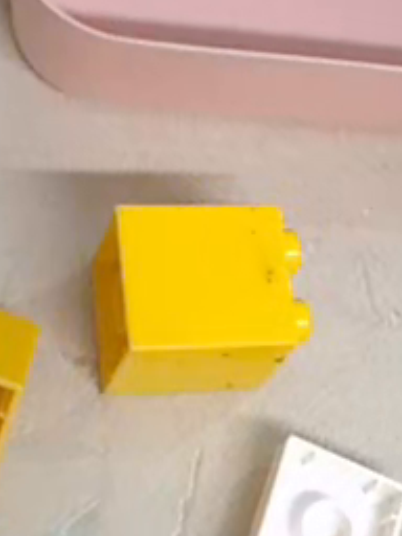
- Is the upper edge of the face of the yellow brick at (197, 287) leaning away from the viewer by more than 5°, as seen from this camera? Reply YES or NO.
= YES
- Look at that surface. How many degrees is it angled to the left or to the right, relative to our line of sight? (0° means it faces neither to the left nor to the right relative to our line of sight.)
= right by 15°
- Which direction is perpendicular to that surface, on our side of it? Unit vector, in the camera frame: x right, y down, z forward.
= (0.24, -0.36, -0.90)
